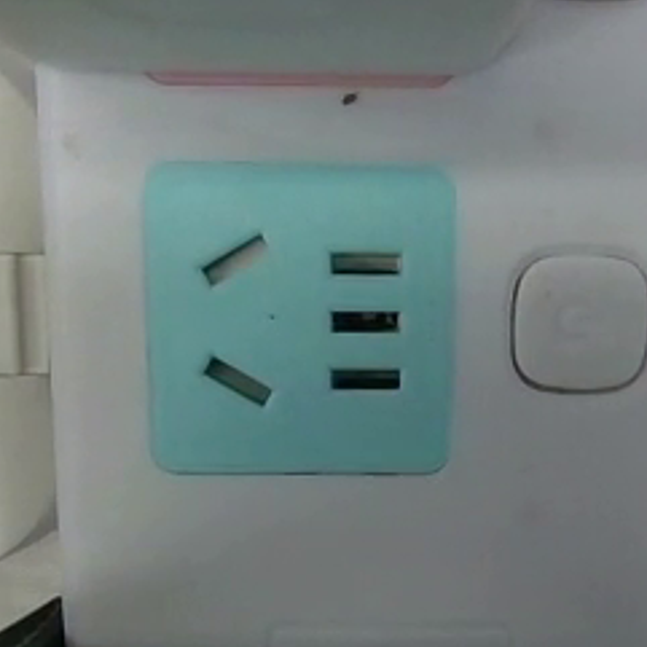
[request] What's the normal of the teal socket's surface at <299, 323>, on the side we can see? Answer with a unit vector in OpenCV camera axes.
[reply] [-0.06, 0.07, -1.00]
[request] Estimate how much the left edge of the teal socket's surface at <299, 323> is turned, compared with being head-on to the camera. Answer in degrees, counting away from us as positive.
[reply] 5
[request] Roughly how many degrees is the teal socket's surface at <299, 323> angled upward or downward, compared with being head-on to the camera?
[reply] 4 degrees down.
